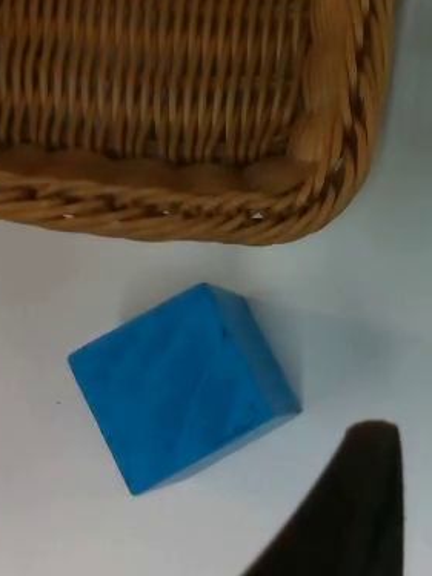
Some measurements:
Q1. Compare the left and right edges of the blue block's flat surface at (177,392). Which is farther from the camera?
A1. the left edge

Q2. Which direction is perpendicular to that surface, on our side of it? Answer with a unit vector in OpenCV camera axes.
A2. [-0.26, -0.10, -0.96]

